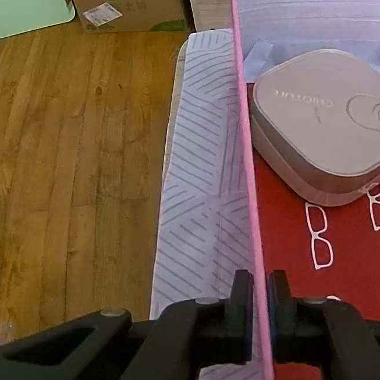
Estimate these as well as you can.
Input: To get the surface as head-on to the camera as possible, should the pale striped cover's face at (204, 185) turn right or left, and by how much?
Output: turn it right by 18°
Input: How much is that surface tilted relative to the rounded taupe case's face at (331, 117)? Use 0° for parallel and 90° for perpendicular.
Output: 18°
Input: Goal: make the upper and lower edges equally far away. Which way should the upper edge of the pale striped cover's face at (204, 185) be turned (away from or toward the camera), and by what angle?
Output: turn it toward the camera by 29°
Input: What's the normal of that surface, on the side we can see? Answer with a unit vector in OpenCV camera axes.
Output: x=-0.30, y=-0.46, z=-0.83
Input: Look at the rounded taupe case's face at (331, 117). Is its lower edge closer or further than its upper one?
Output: closer
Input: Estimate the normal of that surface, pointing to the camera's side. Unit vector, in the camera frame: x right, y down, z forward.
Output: x=0.01, y=-0.48, z=-0.88
